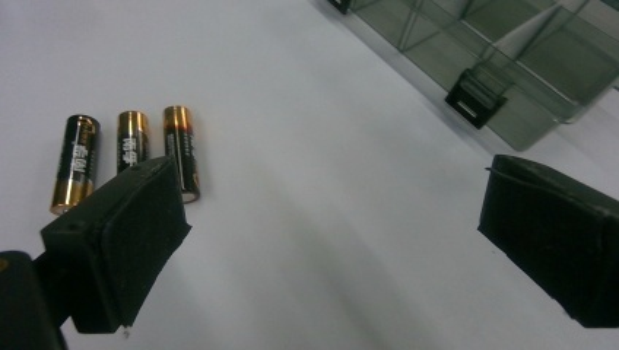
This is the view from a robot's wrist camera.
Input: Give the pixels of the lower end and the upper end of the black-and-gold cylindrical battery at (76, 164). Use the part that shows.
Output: (66, 214) and (85, 116)
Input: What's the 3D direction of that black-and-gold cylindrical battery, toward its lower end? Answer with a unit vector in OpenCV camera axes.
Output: (0.16, 0.88, -0.44)
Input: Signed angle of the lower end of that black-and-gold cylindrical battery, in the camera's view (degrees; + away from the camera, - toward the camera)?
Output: -29
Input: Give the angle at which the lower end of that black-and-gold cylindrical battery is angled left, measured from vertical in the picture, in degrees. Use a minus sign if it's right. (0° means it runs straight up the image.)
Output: 11
